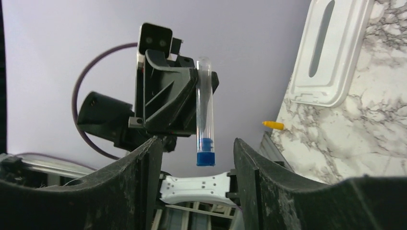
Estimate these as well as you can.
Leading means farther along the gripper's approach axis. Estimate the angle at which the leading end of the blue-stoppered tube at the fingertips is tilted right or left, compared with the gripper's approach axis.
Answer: Left by 1 degree.
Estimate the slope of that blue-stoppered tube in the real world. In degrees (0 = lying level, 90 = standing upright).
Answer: 11 degrees.
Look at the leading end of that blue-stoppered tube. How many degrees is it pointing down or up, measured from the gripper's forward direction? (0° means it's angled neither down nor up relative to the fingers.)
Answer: Up by 22 degrees.
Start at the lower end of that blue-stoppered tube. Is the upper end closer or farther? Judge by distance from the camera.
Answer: Farther.
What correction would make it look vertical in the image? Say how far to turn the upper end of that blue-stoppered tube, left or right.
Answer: Turn it right by 1 degree.
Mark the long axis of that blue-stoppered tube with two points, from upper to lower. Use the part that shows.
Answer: (203, 57) and (205, 165)
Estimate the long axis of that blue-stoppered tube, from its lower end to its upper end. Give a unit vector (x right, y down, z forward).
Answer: x=-0.01, y=-0.95, z=0.32
